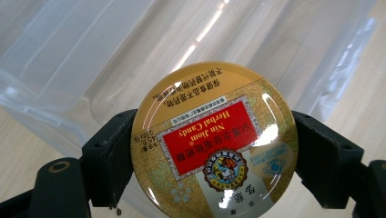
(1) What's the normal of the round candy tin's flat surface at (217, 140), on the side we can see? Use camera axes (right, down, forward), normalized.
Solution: x=0.03, y=-0.05, z=-1.00
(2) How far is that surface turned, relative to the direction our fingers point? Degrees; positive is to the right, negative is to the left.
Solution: 2
